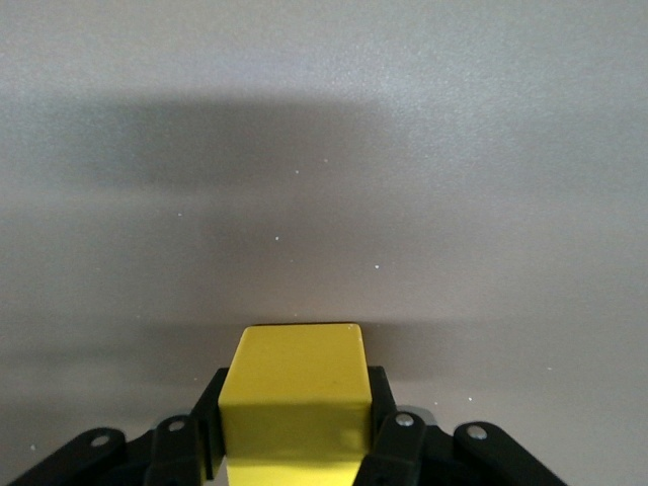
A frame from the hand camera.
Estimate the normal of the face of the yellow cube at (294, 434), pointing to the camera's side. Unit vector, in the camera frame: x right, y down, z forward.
x=-0.01, y=0.21, z=-0.98

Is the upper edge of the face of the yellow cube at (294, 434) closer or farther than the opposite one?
Closer

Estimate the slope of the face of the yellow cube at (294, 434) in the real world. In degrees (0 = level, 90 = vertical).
5°

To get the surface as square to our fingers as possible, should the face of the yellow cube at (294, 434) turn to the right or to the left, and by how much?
Turn it 1° right

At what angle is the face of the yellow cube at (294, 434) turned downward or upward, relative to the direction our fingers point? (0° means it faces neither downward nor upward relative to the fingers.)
5° down

